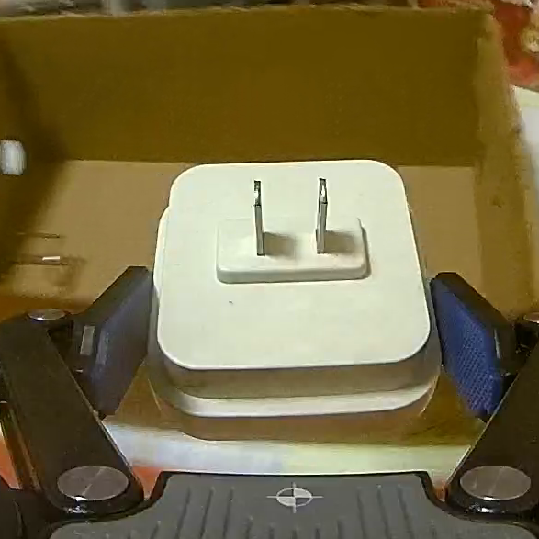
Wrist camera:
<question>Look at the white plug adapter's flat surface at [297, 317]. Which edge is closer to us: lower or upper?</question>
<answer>The lower edge.</answer>
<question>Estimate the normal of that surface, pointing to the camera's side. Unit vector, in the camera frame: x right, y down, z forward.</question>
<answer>[-0.03, -0.59, -0.81]</answer>
